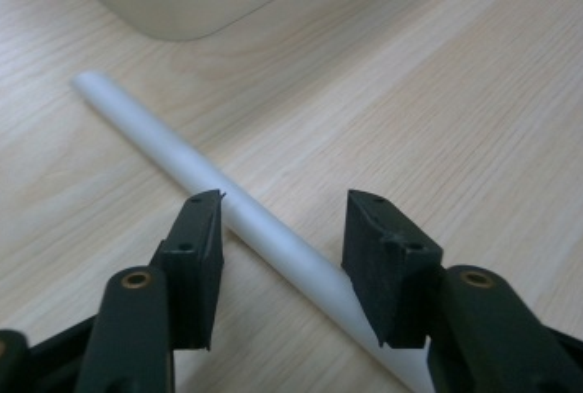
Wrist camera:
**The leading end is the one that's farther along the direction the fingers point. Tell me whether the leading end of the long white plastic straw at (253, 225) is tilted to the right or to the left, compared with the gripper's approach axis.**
To the left

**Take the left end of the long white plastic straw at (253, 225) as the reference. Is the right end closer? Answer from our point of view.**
Yes

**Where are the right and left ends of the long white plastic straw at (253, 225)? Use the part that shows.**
(432, 388) and (83, 70)

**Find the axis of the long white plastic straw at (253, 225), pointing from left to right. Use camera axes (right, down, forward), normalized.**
[0.74, 0.63, -0.22]

